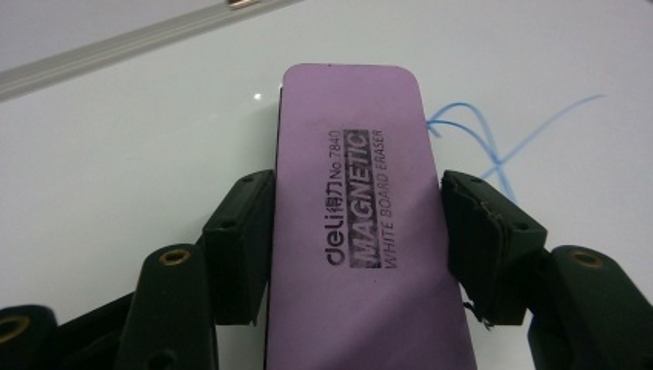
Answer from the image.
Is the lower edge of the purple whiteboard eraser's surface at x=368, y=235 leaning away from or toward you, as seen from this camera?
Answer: Toward me.
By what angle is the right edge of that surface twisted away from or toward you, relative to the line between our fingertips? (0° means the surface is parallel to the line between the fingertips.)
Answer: Away from me by 3°.
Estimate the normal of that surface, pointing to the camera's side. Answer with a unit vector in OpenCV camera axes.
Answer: (0.05, -0.46, -0.89)
